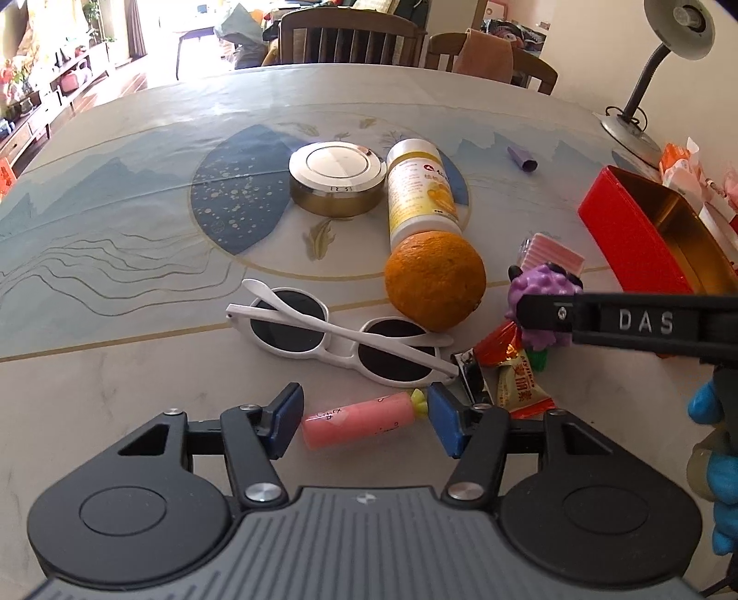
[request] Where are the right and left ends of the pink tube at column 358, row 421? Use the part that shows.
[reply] column 413, row 406 and column 303, row 435
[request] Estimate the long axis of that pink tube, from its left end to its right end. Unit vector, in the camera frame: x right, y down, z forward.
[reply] (0.95, -0.19, 0.25)
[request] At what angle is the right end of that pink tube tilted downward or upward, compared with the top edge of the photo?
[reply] Upward by 15°
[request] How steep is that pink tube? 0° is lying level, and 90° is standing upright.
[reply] 1°
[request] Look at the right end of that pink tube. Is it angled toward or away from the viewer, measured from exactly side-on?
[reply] Away from the viewer
